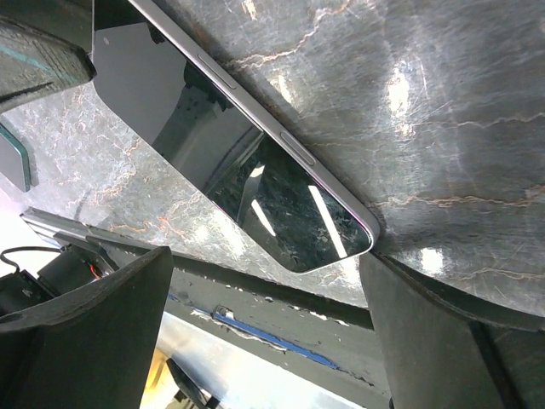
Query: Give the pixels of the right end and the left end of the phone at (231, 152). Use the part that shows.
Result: (350, 269) and (86, 11)
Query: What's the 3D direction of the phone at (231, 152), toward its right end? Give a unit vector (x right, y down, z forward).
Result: [0.72, 0.70, 0.07]
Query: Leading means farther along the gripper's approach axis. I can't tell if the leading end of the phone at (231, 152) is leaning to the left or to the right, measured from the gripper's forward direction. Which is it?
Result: to the left
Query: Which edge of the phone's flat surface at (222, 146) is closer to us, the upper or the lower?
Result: the upper edge
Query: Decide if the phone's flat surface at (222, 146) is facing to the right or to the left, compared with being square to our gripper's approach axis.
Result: to the left
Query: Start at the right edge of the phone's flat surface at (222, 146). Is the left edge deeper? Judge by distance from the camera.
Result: yes
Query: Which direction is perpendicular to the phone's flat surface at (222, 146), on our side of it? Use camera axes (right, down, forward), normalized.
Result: [-0.54, 0.62, -0.57]
